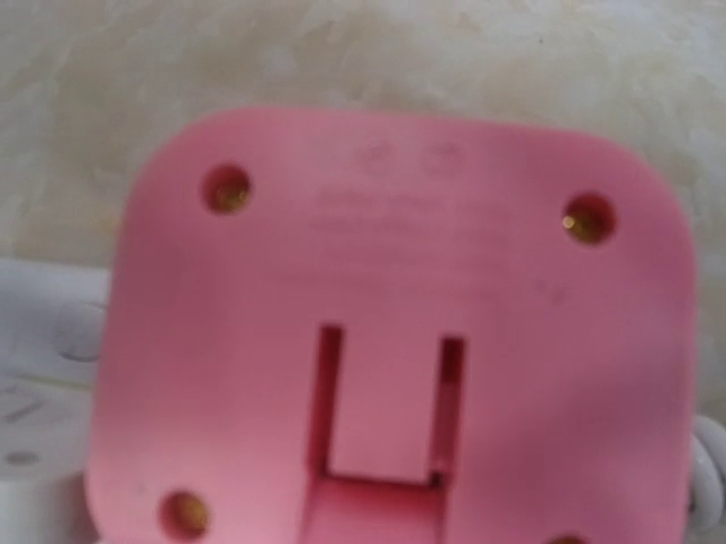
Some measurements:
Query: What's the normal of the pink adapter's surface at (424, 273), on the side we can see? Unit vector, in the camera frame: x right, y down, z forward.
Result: [-0.09, -0.18, -0.98]
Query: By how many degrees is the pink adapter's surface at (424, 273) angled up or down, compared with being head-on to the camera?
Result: up by 10°
